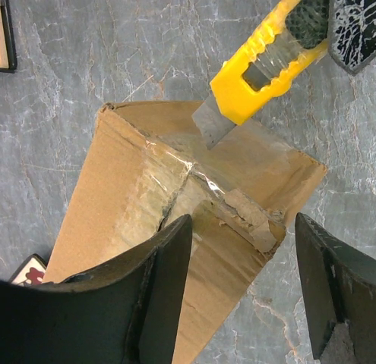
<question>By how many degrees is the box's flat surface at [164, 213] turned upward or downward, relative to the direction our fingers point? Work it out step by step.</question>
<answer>Normal (right, down, forward): [-0.50, 0.24, -0.83]
Fingers: [0.12, -0.77, 0.63]
Result: Up by 36°</answer>
